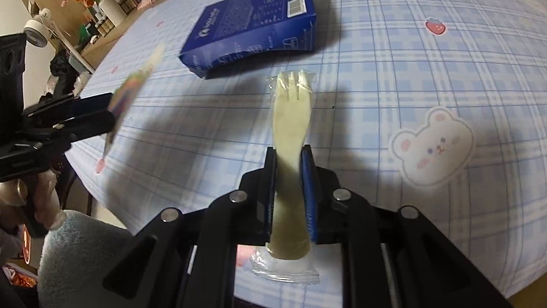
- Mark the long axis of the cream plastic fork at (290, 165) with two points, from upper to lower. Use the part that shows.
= (293, 70) and (288, 259)
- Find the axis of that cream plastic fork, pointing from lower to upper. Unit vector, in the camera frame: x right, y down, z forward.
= [0.06, -0.95, 0.30]
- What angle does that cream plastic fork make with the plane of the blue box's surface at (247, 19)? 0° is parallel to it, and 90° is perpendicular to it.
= 8 degrees
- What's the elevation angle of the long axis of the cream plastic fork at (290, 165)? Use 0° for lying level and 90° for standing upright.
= 6 degrees
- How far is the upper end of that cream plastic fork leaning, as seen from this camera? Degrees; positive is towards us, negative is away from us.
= -17
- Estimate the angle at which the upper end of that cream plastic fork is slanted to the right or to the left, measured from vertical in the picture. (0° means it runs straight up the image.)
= to the right by 1 degree
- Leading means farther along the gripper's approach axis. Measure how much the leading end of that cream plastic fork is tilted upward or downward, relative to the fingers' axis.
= upward by 44 degrees
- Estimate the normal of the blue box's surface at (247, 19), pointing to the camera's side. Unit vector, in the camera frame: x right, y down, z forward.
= [-0.31, -0.42, -0.85]
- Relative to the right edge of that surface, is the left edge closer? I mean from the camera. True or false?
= false
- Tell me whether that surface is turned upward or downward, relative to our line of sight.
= upward
